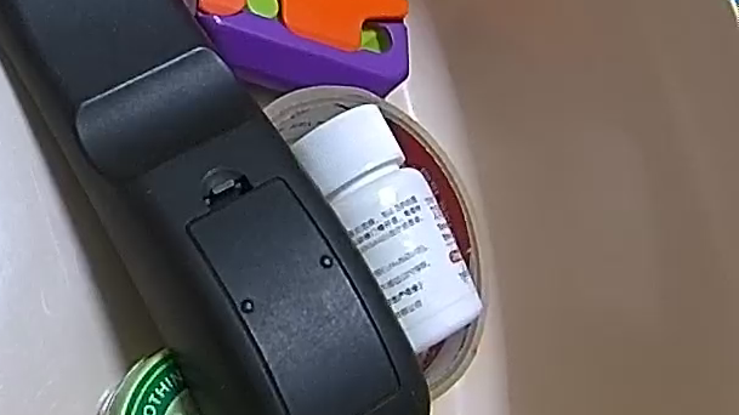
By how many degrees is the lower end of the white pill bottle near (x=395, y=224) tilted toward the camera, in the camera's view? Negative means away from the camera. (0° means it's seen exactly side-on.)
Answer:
2
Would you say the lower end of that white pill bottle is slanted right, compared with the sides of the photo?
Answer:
yes
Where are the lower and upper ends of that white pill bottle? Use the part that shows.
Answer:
(x=456, y=334) and (x=328, y=116)
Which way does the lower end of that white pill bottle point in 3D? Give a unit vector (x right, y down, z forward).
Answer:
[0.55, 0.83, -0.06]
